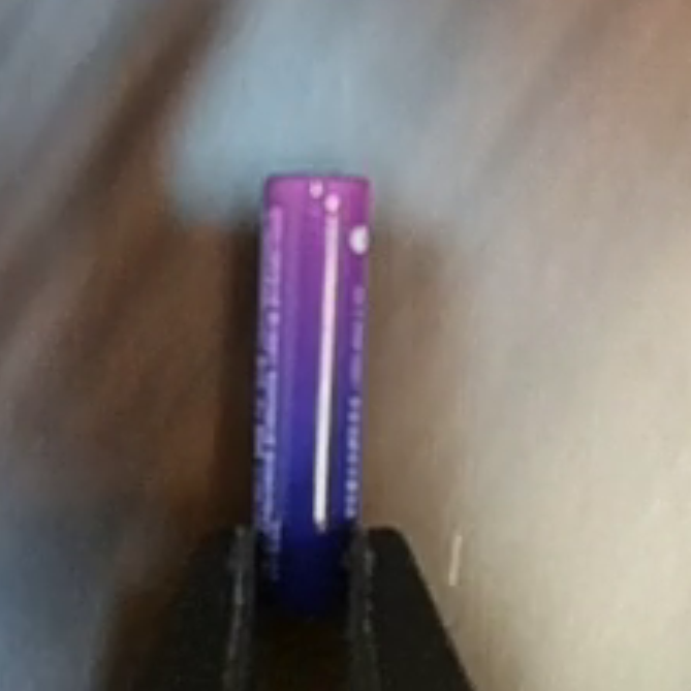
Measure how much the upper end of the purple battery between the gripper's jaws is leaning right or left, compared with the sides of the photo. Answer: right by 2°
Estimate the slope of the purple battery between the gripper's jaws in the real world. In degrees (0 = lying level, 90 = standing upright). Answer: 6°
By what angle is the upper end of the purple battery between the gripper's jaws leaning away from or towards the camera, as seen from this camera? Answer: towards by 15°
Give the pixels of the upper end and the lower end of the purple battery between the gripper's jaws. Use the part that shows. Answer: (315, 175) and (303, 612)
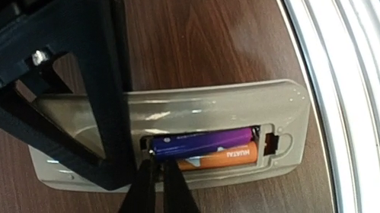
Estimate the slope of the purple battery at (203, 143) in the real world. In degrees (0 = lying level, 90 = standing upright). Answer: 26°
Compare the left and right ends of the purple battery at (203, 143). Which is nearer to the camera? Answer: left
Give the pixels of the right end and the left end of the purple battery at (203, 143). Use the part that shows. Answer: (253, 134) and (152, 150)
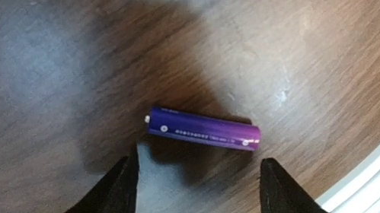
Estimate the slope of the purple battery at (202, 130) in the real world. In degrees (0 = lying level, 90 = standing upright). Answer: 1°
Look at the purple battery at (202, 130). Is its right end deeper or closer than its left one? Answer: deeper
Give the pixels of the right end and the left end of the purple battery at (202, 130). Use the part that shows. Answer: (260, 139) and (145, 118)
